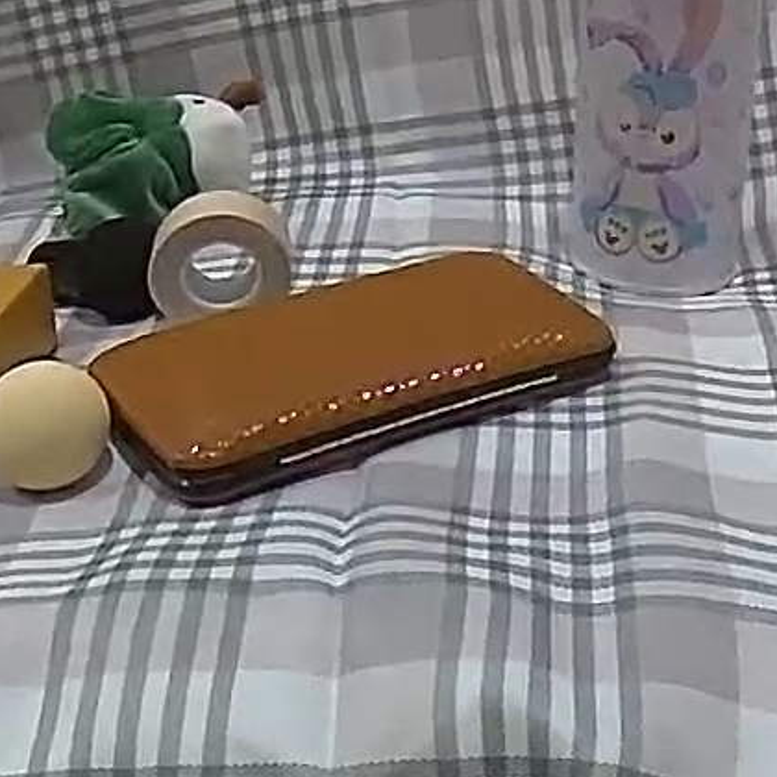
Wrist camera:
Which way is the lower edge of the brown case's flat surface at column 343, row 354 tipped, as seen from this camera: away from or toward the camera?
toward
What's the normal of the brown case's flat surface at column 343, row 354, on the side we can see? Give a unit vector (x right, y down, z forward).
x=0.00, y=-0.84, z=-0.54
